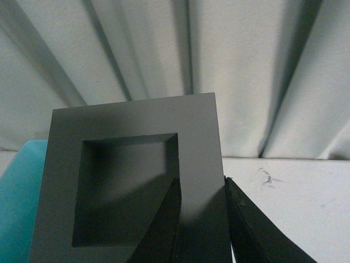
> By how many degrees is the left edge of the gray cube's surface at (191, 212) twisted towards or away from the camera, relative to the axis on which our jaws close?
Away from the camera by 8°.
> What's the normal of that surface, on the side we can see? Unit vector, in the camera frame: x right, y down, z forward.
x=-0.13, y=-0.33, z=-0.94
